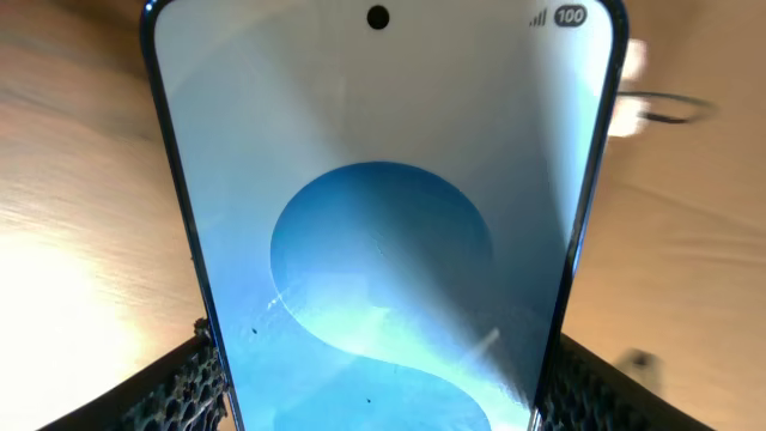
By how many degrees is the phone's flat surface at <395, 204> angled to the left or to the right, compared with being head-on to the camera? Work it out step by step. Normal (right, down, forward): [-0.04, 0.39, -0.92]
Result: left by 1°
